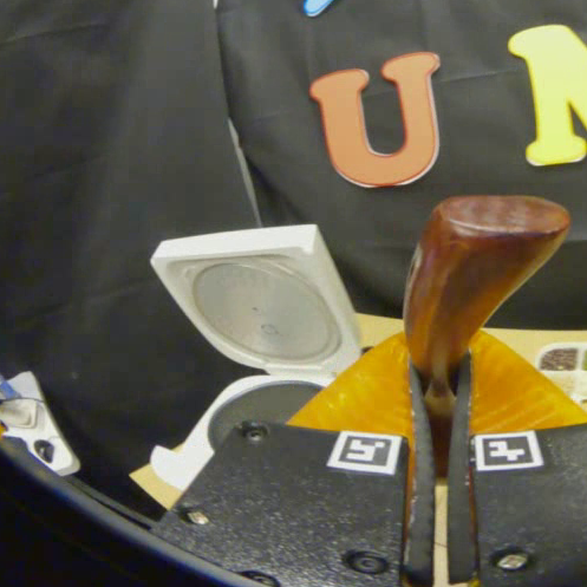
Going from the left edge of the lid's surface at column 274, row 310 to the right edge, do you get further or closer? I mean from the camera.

closer

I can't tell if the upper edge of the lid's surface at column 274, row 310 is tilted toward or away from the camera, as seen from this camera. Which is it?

toward

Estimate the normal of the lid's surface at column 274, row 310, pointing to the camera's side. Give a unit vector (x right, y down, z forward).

(-0.30, 0.71, -0.64)

